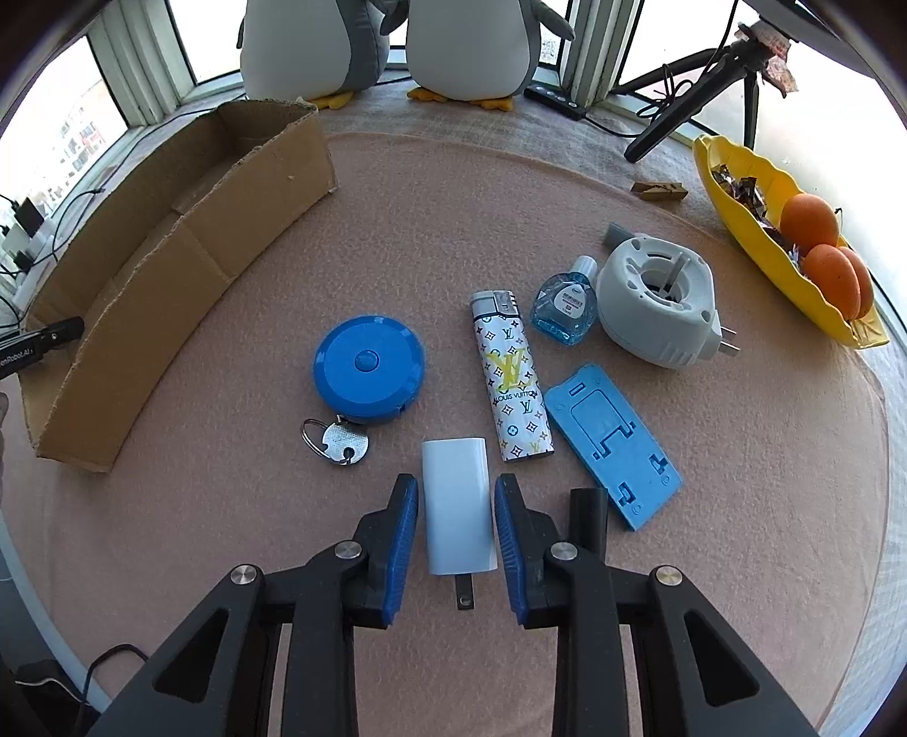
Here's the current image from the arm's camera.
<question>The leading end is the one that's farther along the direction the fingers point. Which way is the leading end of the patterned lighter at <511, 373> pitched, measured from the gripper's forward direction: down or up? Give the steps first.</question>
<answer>Ends: upper <491, 289>; lower <528, 458>
Axis, lower to upper (right, down, forward): x=-0.15, y=-0.92, z=0.36
Fingers: x=0.00, y=-0.19, z=0.98
Result: Up</answer>
